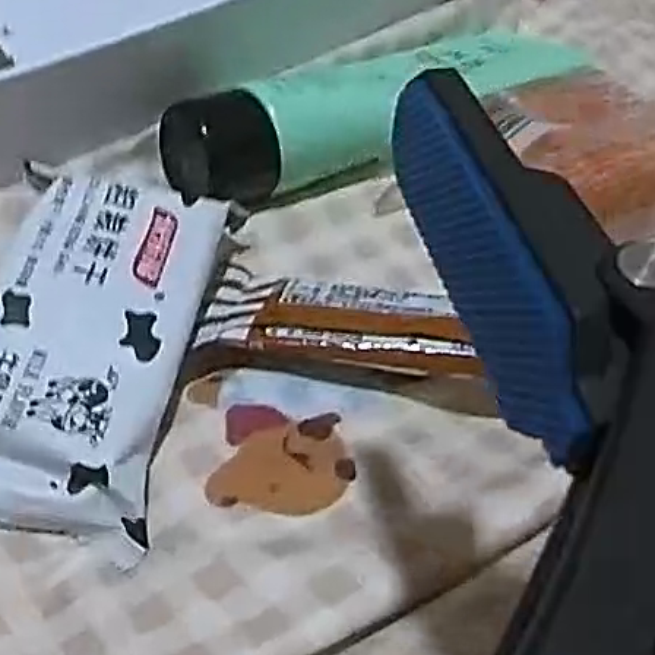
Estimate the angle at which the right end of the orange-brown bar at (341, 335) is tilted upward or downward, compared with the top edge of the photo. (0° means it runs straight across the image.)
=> downward by 7°
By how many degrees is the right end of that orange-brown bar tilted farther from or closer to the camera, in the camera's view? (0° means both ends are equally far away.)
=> closer to the camera by 6°
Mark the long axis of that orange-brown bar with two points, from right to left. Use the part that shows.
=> (486, 348) and (196, 314)
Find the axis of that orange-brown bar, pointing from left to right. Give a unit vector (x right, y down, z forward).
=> (0.98, 0.16, -0.11)
